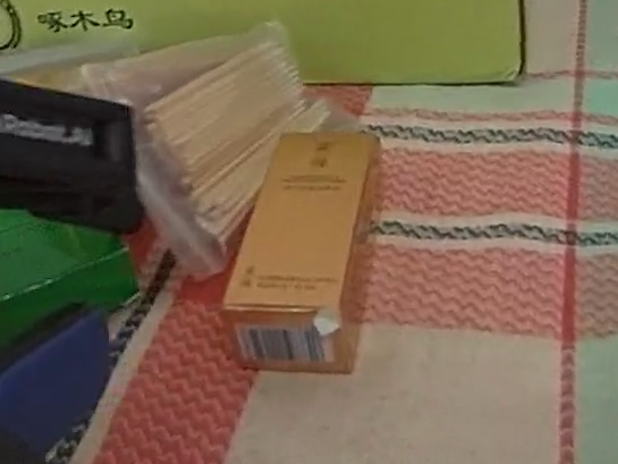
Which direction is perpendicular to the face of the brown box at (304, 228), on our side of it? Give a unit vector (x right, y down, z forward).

[-0.13, -0.77, -0.63]

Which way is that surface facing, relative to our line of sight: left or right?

Left.

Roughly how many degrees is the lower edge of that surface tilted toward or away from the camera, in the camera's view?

Toward by 51 deg.

